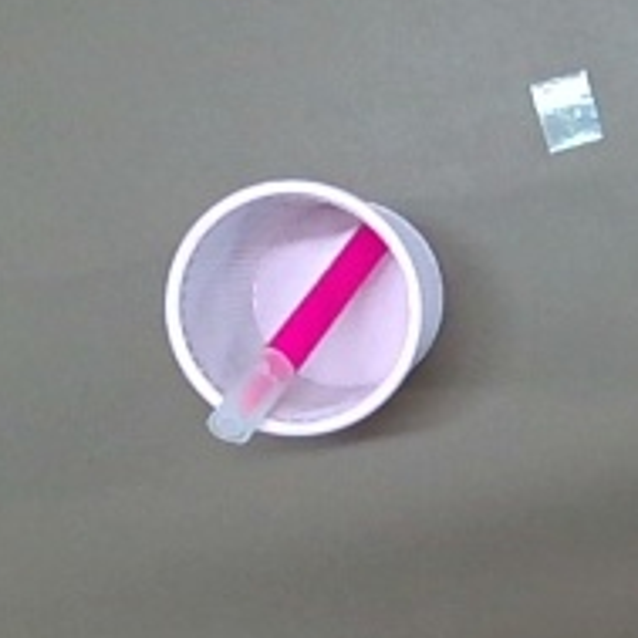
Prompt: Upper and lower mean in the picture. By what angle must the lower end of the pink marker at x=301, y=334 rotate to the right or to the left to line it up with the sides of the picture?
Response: Turn it to the right by 36°

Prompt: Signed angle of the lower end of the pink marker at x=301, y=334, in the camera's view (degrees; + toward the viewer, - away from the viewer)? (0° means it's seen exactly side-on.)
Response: 39

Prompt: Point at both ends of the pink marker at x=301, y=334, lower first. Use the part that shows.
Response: x=224, y=440 and x=377, y=231

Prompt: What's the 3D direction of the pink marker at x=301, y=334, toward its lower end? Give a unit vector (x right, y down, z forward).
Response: x=-0.45, y=0.63, z=-0.64

